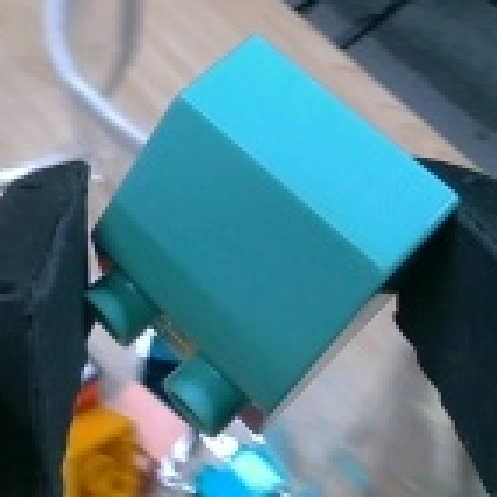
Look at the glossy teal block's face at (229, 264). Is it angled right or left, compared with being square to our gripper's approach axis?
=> Left.
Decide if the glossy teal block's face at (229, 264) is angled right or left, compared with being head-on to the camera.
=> Left.
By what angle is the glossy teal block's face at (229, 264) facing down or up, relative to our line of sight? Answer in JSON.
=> {"direction": "down", "degrees": 16}
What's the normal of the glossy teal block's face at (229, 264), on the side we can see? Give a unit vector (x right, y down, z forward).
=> (-0.43, 0.23, -0.87)
